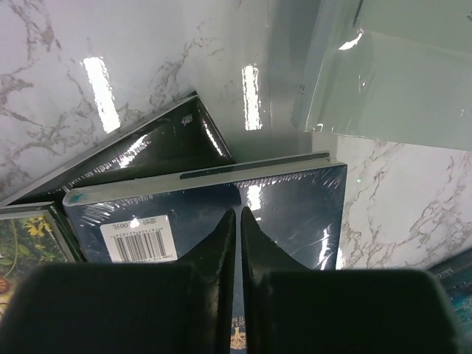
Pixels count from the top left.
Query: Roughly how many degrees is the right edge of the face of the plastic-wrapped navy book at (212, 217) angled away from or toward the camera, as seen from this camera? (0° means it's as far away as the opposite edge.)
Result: 7 deg away
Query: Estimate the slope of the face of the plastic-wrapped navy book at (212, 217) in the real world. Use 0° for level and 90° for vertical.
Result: 3 deg
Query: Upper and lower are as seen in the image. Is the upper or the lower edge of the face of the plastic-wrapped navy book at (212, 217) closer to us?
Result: upper
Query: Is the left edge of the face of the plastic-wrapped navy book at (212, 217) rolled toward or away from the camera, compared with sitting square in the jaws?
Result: toward
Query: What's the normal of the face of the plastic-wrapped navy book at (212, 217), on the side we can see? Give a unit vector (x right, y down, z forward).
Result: (0.18, 0.40, -0.90)
